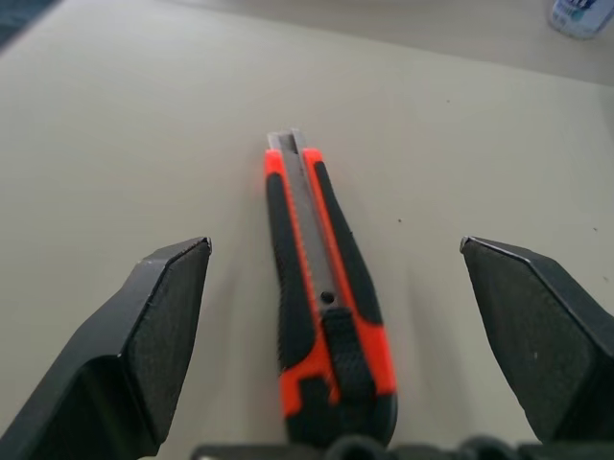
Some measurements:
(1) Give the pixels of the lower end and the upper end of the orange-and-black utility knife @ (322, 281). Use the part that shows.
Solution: (356, 449) and (291, 129)
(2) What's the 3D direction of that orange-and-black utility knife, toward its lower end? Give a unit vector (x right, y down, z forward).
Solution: [0.15, 0.79, -0.60]
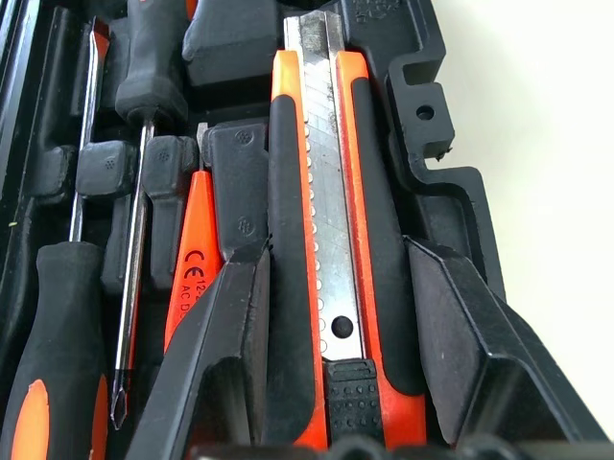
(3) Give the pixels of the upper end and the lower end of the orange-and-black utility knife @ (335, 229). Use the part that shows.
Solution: (314, 11) and (355, 449)
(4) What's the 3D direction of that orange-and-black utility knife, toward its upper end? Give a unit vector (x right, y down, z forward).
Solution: [-0.07, -0.95, 0.31]
